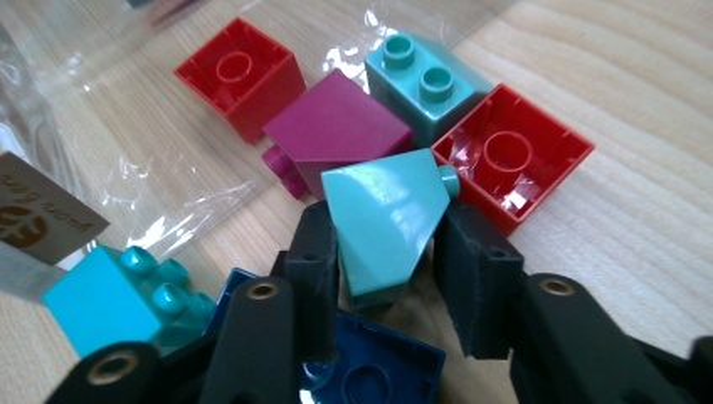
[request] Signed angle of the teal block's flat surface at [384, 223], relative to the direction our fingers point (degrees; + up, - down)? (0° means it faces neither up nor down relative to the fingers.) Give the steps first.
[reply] Normal (right, down, forward): (-0.02, -0.32, -0.95)
Fingers: (-0.01, -0.29, 0.96)
Result: 36
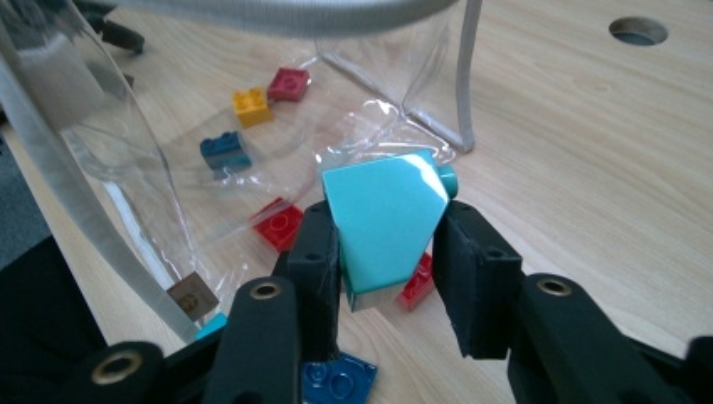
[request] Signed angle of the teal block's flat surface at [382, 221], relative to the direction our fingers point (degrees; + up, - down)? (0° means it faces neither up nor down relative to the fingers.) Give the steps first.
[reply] Normal (right, down, forward): (-0.01, -0.44, -0.90)
Fingers: (-0.01, -0.29, 0.96)
Result: 43
